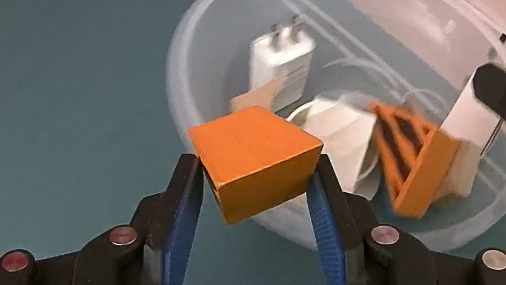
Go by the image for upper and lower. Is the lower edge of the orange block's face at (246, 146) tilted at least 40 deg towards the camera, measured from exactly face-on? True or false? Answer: True
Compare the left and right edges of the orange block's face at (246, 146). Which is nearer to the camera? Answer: The right edge
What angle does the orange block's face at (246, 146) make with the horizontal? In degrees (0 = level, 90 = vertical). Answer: 27 deg
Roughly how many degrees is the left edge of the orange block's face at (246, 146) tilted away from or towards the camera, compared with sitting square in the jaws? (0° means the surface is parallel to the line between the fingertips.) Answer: Away from the camera by 9 deg
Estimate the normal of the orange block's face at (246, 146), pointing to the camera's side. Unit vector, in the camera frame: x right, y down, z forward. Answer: x=-0.16, y=-0.82, z=-0.55
